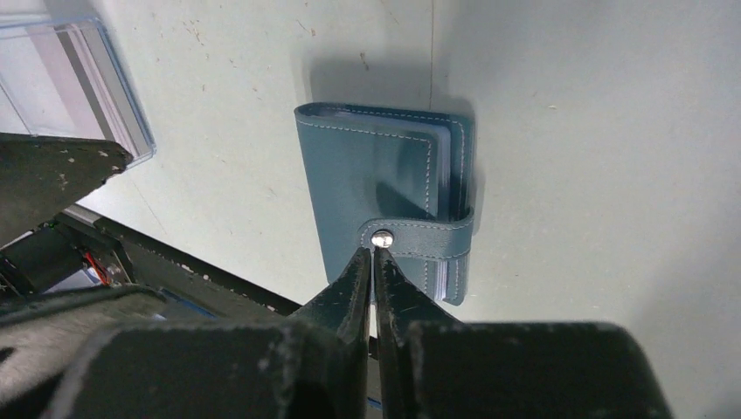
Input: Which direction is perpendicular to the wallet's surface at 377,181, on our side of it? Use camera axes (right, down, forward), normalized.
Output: [-0.48, 0.51, -0.71]
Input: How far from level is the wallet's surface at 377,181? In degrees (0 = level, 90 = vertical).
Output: 0°
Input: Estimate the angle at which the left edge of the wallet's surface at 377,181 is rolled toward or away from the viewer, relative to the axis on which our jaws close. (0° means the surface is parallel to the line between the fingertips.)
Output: 28° away
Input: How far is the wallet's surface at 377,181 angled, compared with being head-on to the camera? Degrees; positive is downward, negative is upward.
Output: 31
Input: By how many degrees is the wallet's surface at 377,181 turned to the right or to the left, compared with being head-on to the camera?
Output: 31° left
